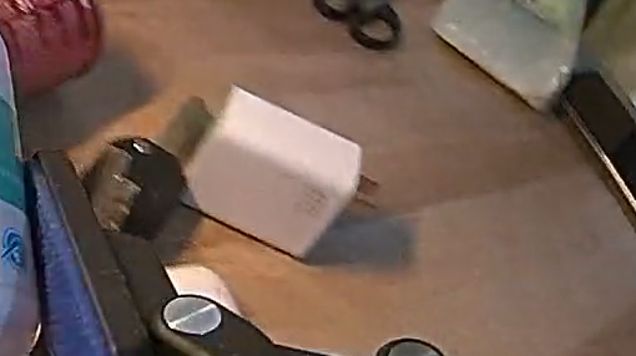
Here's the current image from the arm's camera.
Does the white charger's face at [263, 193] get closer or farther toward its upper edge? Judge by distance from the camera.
closer
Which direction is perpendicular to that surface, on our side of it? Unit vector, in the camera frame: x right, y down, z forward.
(-0.11, 0.64, -0.76)
